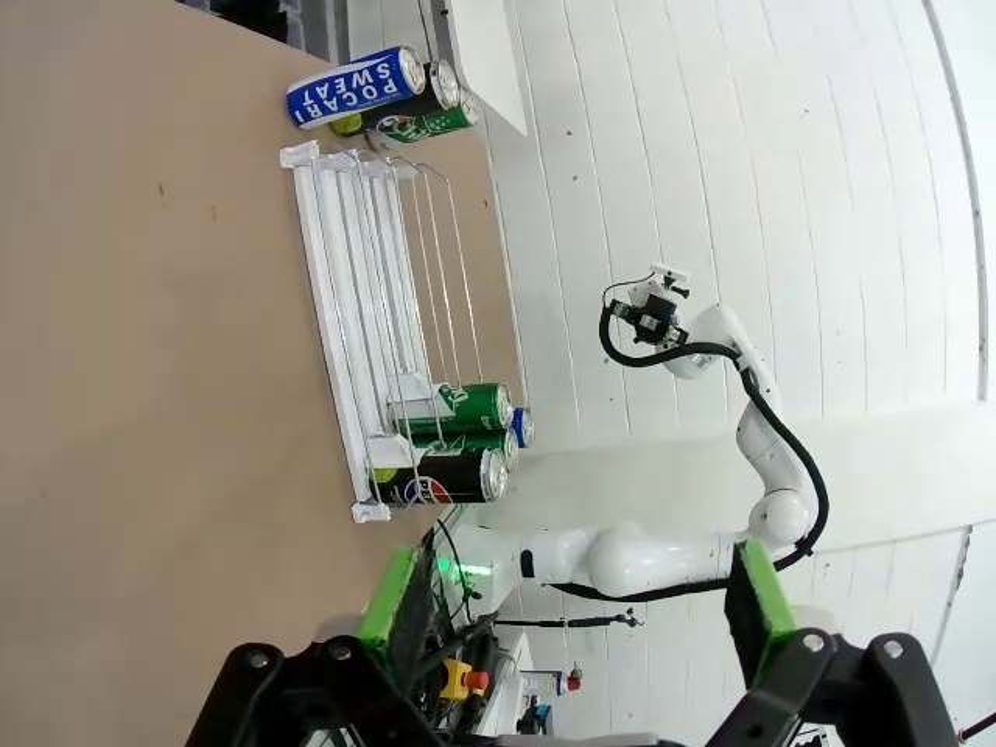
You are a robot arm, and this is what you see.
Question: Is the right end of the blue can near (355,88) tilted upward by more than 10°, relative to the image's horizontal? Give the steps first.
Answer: Ends: right (423,68); left (288,112)
Result: yes

